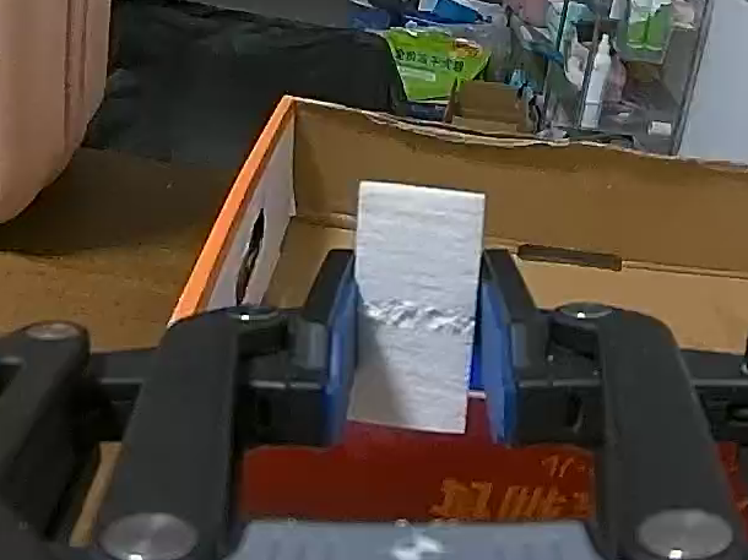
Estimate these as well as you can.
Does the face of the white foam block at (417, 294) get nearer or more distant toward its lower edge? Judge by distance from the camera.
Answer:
more distant
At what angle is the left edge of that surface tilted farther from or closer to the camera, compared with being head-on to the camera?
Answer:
farther by 5°
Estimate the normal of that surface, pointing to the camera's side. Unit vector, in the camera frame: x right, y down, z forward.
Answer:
[-0.13, 0.14, -0.98]
